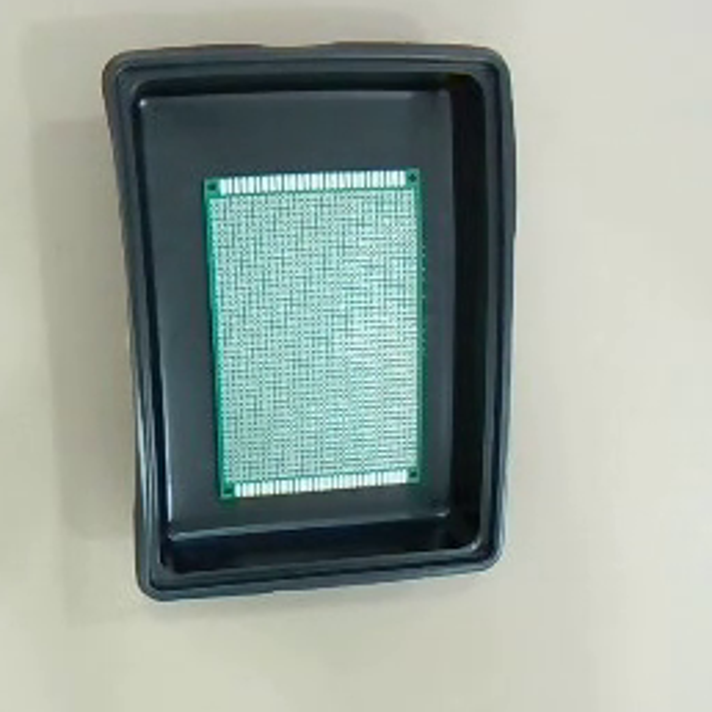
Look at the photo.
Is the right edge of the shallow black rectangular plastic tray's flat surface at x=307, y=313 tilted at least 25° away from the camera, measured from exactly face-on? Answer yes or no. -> no
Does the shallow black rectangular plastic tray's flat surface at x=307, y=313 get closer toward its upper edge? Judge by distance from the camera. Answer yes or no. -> yes
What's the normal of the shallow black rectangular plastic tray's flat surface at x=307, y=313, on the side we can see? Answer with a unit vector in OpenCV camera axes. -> x=0.27, y=0.22, z=-0.94
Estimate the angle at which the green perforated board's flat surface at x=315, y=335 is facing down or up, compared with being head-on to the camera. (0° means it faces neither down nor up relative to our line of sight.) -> 12° down
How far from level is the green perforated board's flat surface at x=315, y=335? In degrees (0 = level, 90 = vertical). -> 1°
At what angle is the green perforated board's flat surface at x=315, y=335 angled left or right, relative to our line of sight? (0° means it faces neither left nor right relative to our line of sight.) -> 14° right
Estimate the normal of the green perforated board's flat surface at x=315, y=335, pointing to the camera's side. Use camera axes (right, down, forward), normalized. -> x=0.28, y=0.22, z=-0.93
